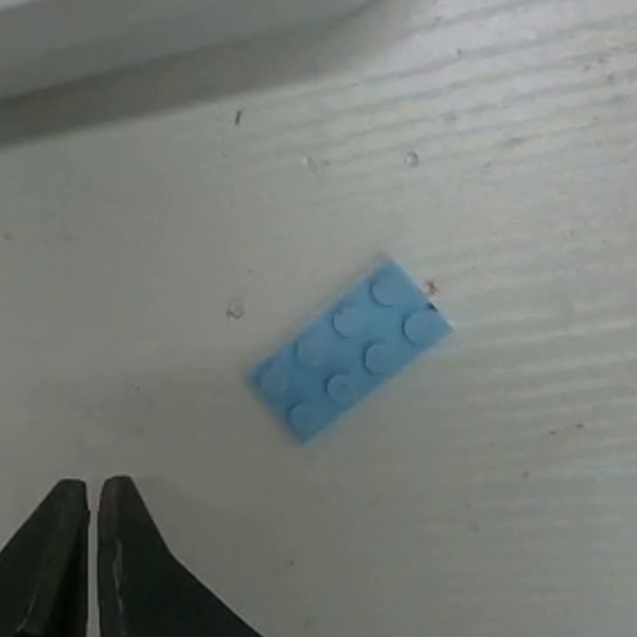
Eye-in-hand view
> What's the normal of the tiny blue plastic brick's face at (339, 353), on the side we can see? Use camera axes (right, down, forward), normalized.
(-0.08, 0.15, -0.99)
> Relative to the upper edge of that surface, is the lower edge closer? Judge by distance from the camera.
no
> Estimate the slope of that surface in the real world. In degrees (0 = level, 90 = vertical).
5 degrees
